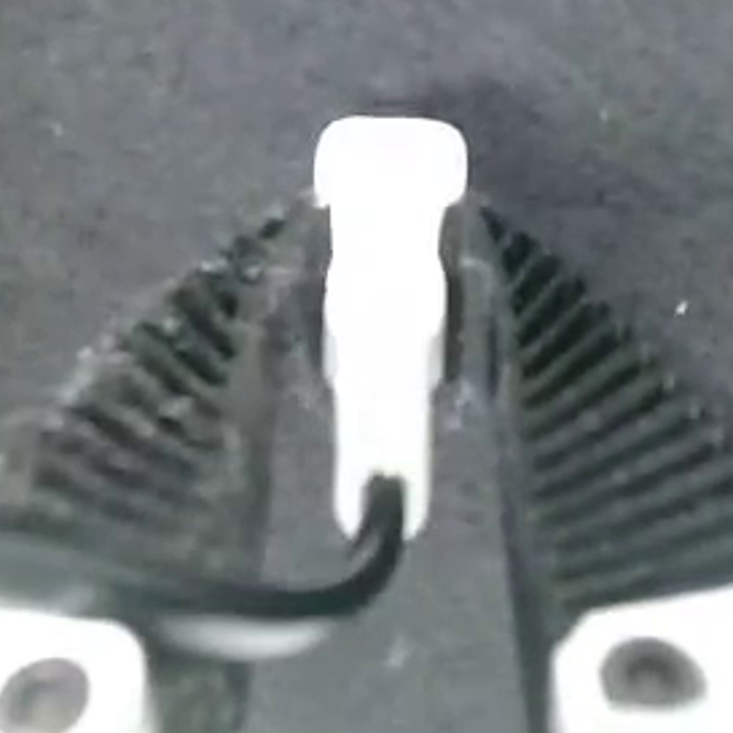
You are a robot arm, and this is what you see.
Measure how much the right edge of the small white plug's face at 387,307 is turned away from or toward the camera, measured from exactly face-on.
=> 3° toward
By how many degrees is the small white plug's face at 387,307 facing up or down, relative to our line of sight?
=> 9° down
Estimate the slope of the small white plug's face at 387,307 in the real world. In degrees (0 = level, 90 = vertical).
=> 31°
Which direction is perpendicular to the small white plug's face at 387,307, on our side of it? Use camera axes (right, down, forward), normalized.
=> [-0.07, 0.20, -0.98]
